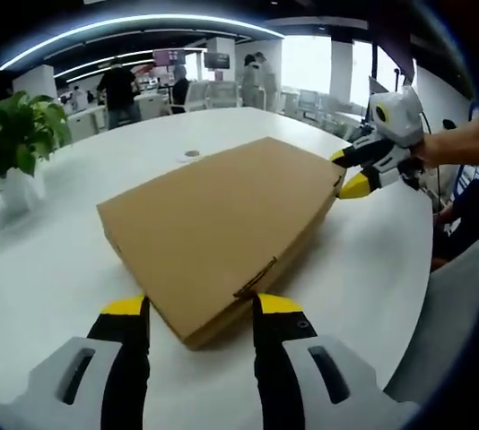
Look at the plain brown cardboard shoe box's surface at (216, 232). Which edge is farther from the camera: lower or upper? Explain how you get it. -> Normal (right, down, forward): x=0.11, y=-0.74, z=-0.67
Result: The upper edge
